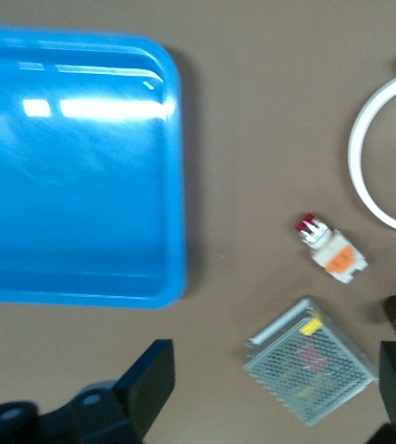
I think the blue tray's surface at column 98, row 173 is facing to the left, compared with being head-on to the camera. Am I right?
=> Yes
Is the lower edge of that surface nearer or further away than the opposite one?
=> Further away
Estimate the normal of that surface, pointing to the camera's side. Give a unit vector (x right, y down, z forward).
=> [-0.25, 0.25, -0.94]
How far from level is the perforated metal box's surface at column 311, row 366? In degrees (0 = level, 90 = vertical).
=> 1 degree
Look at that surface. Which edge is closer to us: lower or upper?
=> Upper
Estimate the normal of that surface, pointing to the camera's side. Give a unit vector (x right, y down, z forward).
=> [-0.25, 0.27, -0.93]
